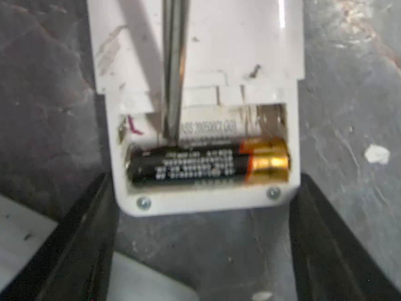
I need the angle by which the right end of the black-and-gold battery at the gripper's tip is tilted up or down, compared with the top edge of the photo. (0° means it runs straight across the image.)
1° up
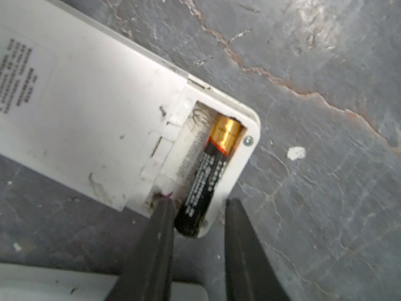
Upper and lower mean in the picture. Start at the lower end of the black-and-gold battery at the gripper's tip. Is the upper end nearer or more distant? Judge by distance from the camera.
nearer
